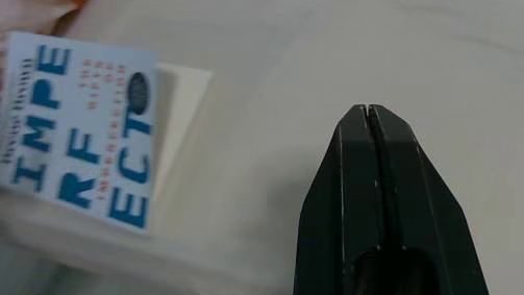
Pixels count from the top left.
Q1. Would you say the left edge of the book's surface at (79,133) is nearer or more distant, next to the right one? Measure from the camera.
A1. More distant.

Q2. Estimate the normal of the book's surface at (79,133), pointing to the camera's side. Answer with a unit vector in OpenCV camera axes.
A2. [-0.50, 0.08, -0.86]

